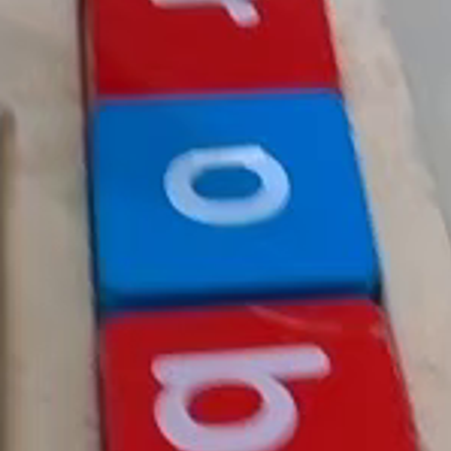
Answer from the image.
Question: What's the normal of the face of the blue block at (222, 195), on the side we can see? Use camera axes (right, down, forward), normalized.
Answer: [0.03, -0.69, -0.73]

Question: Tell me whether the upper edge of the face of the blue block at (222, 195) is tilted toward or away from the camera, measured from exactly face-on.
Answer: Away

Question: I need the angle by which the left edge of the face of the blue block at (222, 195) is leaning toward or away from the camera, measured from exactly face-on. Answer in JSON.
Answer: {"direction": "toward", "degrees": 2}

